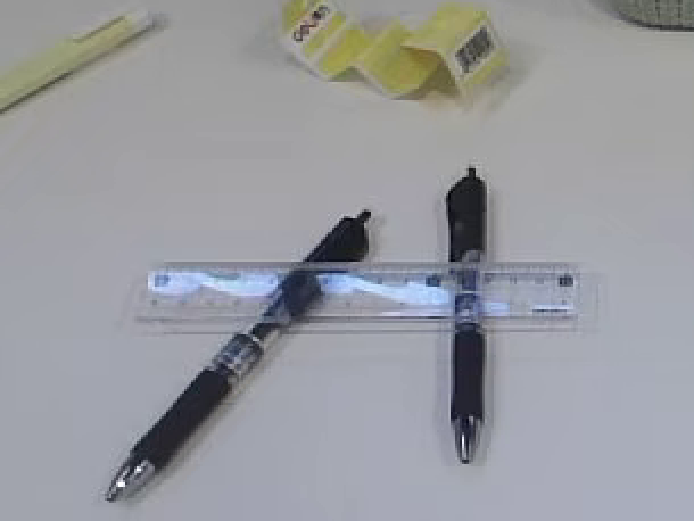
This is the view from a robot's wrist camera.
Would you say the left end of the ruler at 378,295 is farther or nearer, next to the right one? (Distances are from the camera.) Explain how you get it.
Ends: left 132,295; right 595,295
Axis, right to left (right, down, forward): (-0.94, 0.01, 0.35)
Result: farther
